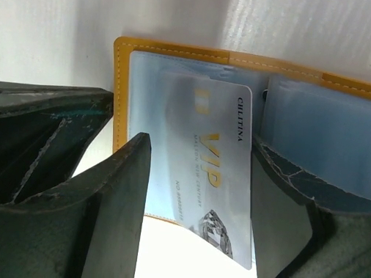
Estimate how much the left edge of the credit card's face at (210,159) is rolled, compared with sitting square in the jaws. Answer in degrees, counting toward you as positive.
-35
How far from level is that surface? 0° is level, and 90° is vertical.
14°
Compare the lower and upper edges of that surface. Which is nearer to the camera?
upper
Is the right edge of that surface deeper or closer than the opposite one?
closer
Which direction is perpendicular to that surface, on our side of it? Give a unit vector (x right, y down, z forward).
[-0.61, 0.32, -0.72]
